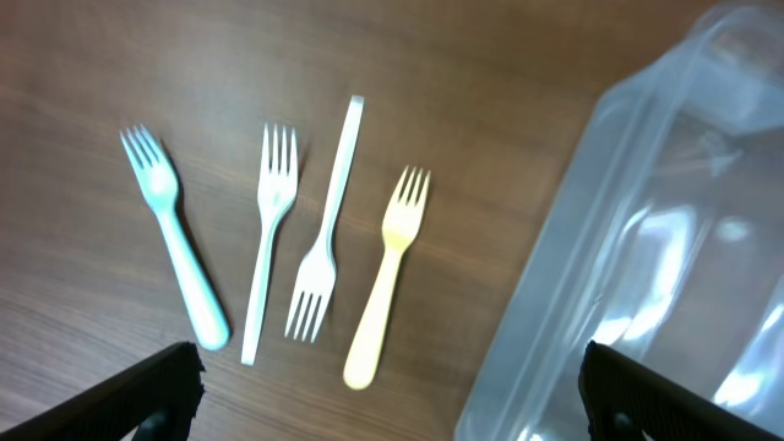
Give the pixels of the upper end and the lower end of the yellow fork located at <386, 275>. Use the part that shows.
<415, 168> and <355, 389>

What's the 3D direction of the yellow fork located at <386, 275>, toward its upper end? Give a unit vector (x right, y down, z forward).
(0.26, -0.97, -0.01)

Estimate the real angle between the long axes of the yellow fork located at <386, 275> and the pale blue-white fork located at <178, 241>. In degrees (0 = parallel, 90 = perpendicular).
35°

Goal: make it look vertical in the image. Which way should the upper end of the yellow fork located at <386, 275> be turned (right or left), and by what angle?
Turn it left by 15°

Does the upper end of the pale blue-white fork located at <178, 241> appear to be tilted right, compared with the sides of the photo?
No

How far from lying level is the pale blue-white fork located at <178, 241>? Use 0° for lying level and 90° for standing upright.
3°

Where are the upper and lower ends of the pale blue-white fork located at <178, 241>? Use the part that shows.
<137, 126> and <217, 349>

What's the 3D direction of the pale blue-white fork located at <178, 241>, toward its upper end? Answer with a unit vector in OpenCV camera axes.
(-0.34, -0.94, 0.00)

